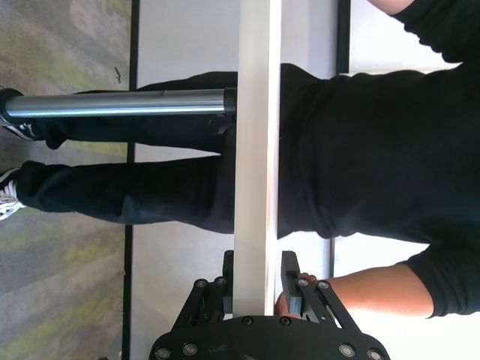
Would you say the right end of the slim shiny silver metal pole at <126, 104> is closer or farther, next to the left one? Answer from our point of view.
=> Closer
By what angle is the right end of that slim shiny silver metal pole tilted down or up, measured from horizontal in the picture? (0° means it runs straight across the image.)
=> Up by 2 degrees
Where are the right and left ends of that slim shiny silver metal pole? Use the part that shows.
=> <225, 100> and <4, 108>
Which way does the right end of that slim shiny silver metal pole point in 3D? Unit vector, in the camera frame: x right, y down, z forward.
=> (0.98, 0.02, -0.20)
